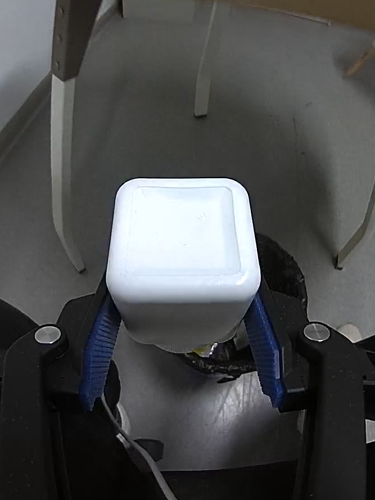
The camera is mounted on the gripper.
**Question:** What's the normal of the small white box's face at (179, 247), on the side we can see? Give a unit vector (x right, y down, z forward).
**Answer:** [0.02, -0.44, -0.90]

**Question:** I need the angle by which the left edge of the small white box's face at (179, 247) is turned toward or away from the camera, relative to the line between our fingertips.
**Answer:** 1 degree away

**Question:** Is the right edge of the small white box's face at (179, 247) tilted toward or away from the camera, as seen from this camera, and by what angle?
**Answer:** 0 degrees

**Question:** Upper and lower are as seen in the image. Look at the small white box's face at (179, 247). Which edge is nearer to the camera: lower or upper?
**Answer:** Lower

